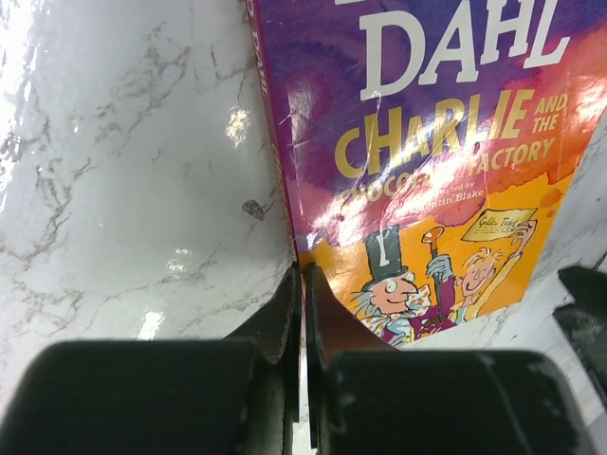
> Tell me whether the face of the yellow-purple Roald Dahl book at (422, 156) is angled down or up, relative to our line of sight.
Down.
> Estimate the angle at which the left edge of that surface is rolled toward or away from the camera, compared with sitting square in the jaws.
17 degrees toward the camera.
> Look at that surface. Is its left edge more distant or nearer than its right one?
Nearer.
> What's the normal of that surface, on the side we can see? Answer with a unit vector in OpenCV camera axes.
(0.28, 0.56, -0.78)
